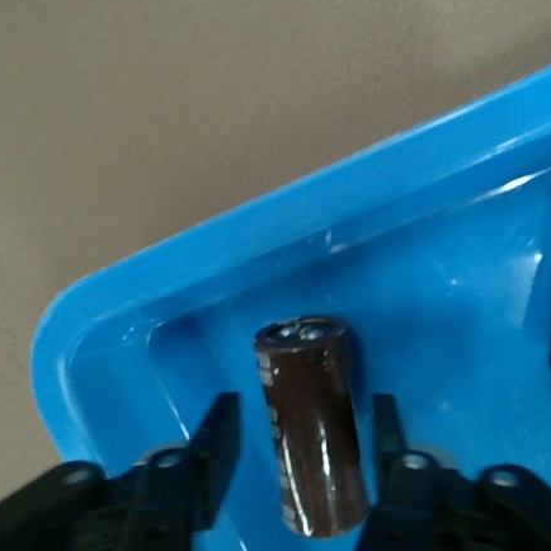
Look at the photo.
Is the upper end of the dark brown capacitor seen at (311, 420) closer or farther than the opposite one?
Closer.

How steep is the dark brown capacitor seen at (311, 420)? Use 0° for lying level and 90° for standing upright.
2 deg.

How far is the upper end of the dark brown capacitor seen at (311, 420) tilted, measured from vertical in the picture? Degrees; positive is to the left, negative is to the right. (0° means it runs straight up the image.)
9

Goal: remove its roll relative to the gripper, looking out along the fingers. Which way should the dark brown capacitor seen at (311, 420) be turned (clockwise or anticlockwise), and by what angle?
Turn it clockwise by 7 deg.

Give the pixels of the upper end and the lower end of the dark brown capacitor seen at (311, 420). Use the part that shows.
(295, 318) and (329, 536)

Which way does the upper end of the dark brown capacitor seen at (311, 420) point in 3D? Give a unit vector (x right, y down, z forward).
x=-0.16, y=-0.97, z=-0.20

